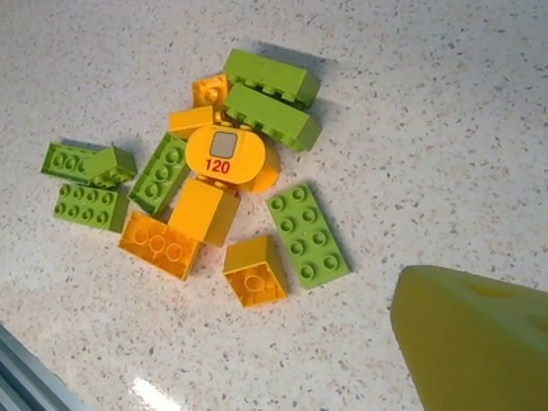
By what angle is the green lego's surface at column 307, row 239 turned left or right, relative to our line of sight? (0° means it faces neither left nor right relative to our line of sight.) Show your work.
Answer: Normal (right, down, forward): (-0.33, -0.19, -0.92)
Result: 16° left
